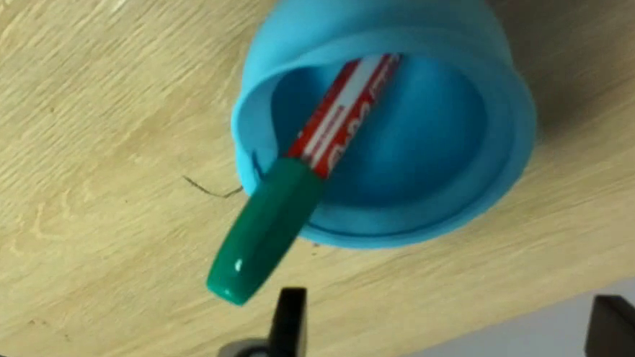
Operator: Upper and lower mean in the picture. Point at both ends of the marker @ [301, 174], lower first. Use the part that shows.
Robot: [222, 297] and [385, 43]
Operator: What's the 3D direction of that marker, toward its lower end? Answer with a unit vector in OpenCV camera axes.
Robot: [-0.51, 0.80, -0.30]
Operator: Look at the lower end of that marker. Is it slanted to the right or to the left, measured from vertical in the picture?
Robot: Left.
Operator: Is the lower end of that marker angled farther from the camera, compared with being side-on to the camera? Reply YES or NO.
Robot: NO
